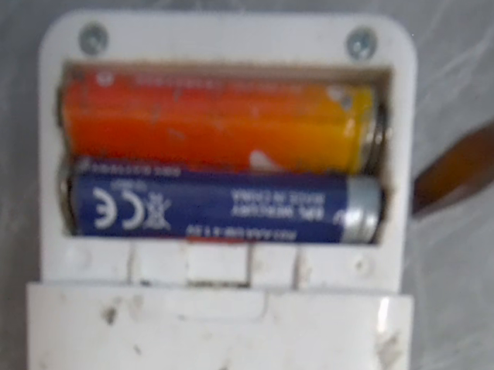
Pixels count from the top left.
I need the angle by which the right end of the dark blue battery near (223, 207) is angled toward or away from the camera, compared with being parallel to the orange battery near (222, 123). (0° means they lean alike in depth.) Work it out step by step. Ends: right (380, 216); left (67, 197)
Axis, left to right (right, down, forward): [1.00, 0.06, 0.04]
Other ends: right (382, 138); left (59, 107)
Other axis, left to right: [0.99, 0.10, 0.00]
Result: 2 deg away.
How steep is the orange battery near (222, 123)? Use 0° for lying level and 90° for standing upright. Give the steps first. Ends: left (59, 107); right (382, 138)
Axis, right to left (right, down, forward): [-0.99, -0.10, 0.00]
Up: [-0.03, -0.28, -0.96]
Result: 4 deg.
